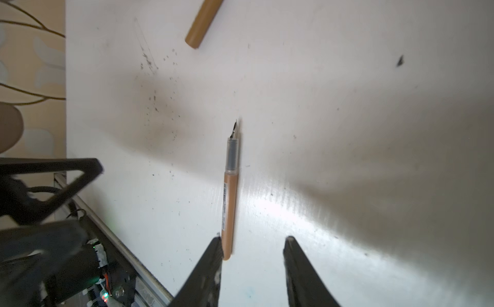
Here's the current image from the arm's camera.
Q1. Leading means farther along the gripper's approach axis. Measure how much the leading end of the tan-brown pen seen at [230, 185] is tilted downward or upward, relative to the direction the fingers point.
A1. 70 deg upward

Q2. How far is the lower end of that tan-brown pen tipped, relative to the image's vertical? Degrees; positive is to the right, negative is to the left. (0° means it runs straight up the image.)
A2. -4

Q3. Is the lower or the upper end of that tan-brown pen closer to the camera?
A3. the upper end

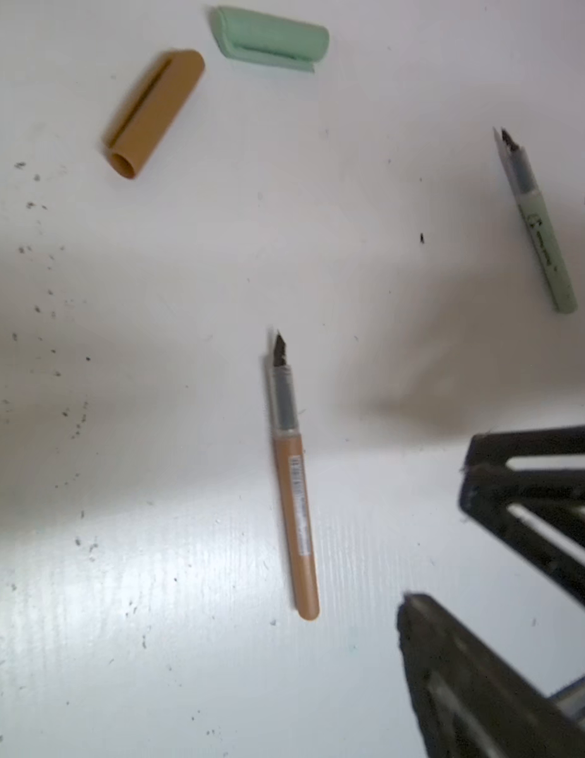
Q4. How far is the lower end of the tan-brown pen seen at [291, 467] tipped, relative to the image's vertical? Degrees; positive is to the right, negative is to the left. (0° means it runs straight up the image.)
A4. 7

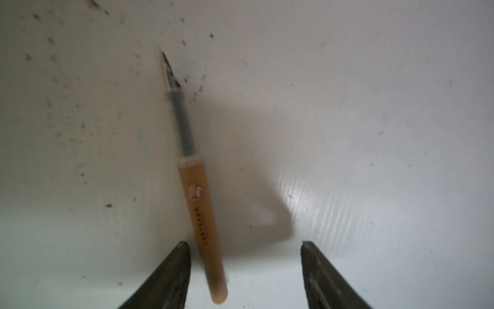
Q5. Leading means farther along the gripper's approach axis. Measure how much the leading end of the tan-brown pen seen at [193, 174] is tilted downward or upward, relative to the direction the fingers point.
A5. 74 deg upward

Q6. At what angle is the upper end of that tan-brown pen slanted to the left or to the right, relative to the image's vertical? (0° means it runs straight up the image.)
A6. 12 deg to the left

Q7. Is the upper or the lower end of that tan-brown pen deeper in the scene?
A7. the lower end

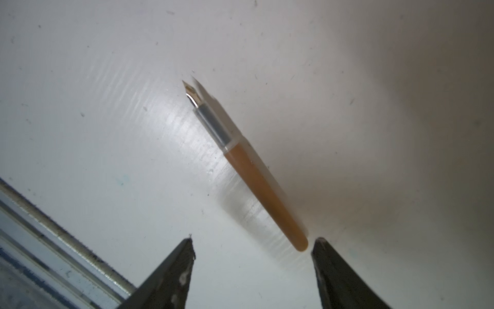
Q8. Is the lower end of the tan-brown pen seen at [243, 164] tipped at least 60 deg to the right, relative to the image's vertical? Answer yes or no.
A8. no

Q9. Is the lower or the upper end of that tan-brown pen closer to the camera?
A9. the upper end

